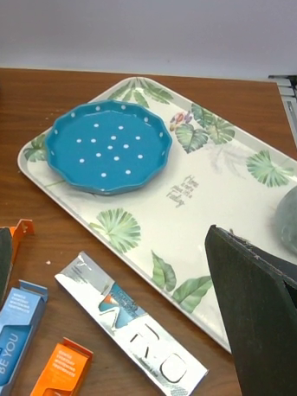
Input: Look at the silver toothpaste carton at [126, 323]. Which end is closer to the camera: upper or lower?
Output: the lower end
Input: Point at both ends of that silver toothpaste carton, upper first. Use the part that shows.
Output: [69, 261] and [191, 392]
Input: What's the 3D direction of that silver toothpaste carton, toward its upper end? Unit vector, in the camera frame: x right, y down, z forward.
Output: [-0.72, -0.60, 0.34]
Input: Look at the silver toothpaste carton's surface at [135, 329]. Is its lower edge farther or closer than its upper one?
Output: closer
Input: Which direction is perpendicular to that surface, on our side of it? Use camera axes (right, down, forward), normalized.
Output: [0.09, -0.56, -0.82]
